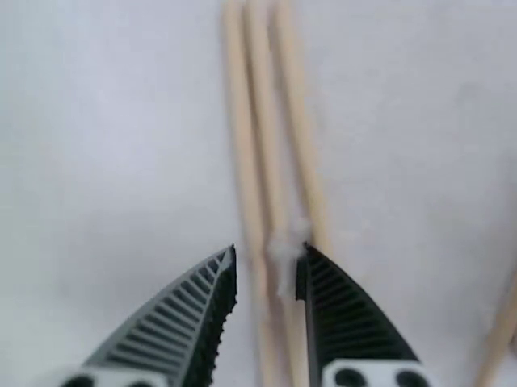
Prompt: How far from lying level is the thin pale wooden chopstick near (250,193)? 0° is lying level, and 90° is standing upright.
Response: 0 degrees

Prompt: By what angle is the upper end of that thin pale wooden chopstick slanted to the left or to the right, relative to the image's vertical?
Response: To the left by 6 degrees

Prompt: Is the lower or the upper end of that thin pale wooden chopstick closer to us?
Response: The upper end

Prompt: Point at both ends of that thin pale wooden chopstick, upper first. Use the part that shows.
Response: (228,0) and (270,386)

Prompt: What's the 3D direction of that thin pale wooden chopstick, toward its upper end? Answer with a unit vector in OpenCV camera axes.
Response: [-0.10, -0.95, -0.28]

